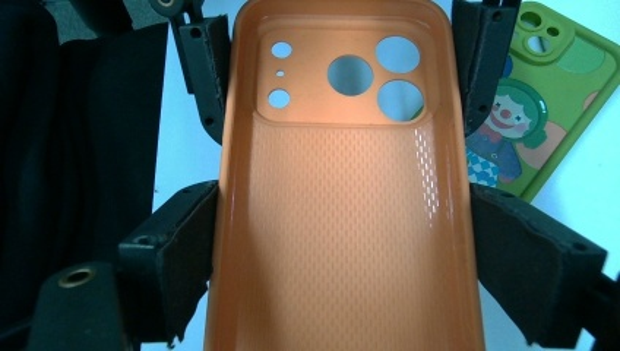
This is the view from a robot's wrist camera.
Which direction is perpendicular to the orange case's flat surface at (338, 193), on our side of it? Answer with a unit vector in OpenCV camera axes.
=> x=0.00, y=-0.28, z=-0.96
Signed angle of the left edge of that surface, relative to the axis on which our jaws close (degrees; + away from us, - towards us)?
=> 0
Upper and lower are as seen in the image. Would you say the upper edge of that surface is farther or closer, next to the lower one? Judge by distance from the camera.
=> farther
